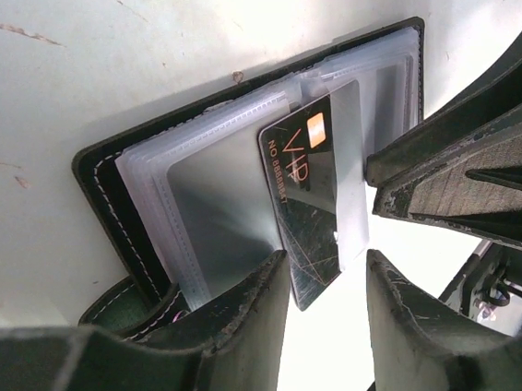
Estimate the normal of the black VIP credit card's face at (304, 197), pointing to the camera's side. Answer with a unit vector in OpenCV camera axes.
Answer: (0.68, 0.26, -0.69)
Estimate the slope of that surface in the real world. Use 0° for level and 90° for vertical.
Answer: 4 degrees.
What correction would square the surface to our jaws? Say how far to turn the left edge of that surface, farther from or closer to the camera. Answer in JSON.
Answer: {"turn": "farther", "degrees": 52}
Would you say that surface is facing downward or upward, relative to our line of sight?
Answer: Down.
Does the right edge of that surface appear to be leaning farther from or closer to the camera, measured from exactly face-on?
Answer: Farther.
